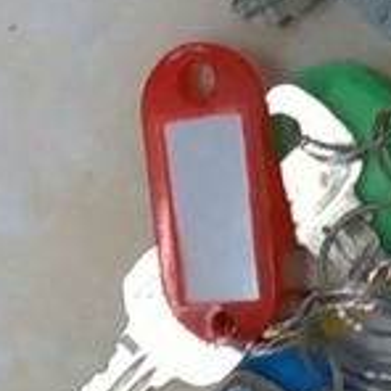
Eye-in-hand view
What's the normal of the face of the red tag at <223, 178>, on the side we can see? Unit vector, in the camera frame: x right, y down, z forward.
[-0.43, -0.02, -0.90]
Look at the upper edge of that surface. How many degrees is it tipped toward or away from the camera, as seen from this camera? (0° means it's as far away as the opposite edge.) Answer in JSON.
{"direction": "away", "degrees": 2}
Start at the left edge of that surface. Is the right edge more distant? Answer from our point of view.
no
